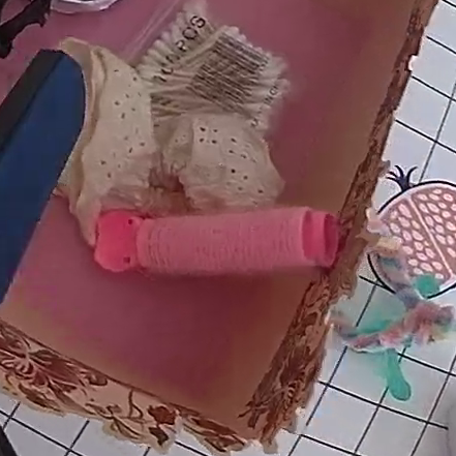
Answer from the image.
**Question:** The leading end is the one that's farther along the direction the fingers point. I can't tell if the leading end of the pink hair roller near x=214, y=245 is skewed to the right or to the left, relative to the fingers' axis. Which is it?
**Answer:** left

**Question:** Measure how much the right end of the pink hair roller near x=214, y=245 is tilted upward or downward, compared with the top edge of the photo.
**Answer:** up by 1°

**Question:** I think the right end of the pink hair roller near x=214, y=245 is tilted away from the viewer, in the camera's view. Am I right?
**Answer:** no

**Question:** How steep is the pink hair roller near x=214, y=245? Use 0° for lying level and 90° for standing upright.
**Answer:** 53°

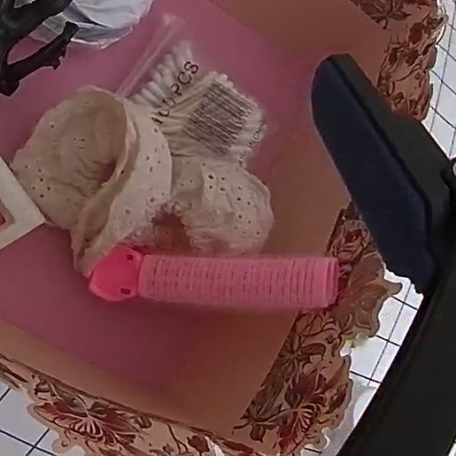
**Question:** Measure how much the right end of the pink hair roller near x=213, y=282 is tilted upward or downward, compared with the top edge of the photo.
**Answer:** down by 4°

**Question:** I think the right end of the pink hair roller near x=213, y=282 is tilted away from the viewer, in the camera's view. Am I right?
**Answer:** no

